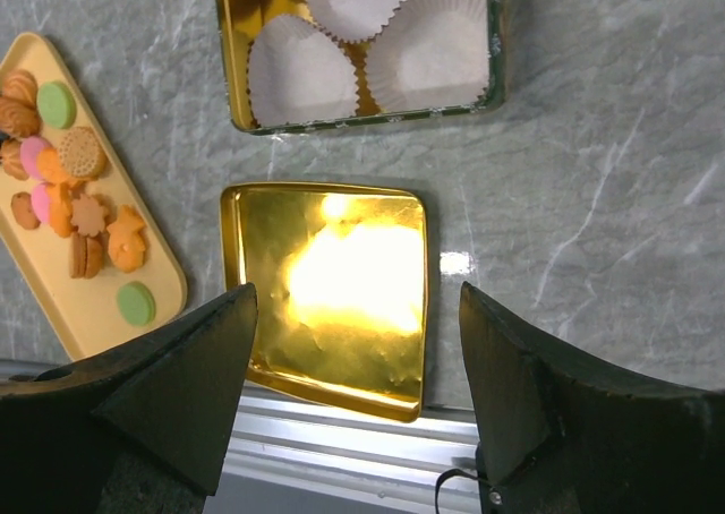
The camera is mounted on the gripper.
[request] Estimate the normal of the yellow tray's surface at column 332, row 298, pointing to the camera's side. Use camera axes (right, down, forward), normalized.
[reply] [-0.42, 0.24, -0.88]
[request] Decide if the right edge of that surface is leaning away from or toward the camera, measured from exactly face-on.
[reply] Toward the camera.
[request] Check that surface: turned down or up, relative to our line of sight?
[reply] Down.
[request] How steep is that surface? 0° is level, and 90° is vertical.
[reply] 0°.
